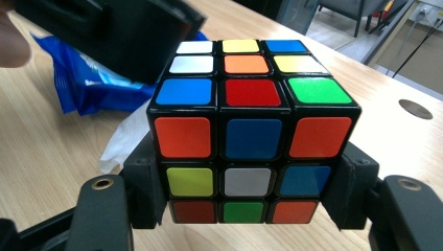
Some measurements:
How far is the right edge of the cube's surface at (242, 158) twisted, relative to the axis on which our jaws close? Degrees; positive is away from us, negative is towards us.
0
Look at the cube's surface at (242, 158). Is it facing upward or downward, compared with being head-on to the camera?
Down
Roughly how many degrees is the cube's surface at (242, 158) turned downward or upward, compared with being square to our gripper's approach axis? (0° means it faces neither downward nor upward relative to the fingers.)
Down by 17 deg
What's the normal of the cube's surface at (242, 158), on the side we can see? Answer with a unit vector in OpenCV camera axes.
(0.01, 0.58, -0.82)
